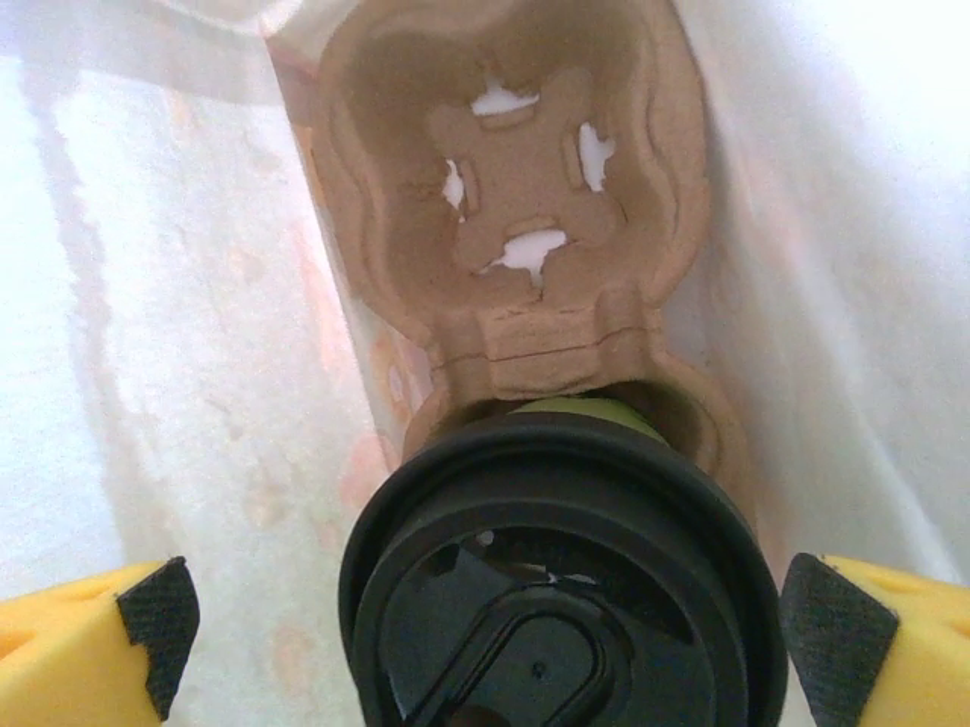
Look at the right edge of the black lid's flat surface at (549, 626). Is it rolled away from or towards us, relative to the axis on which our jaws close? towards us
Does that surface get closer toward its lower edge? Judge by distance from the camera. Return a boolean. false
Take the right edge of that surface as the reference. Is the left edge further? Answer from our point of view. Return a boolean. true
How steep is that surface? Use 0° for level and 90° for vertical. 3 degrees
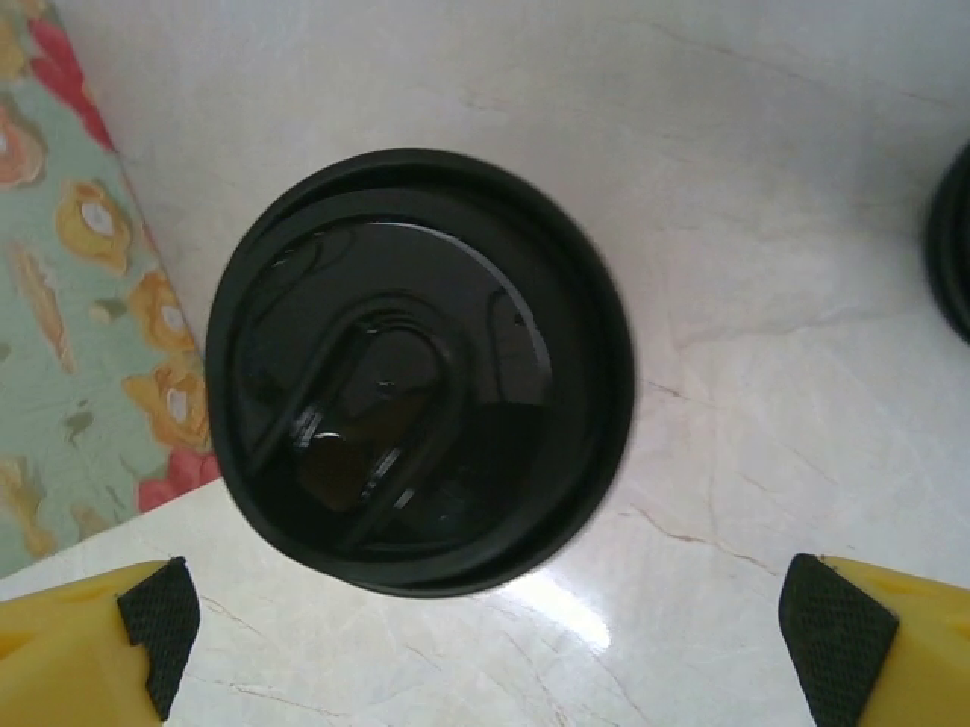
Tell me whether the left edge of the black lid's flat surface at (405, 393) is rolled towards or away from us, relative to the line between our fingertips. away from us
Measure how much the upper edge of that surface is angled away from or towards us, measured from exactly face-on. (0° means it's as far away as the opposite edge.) towards us by 9 degrees
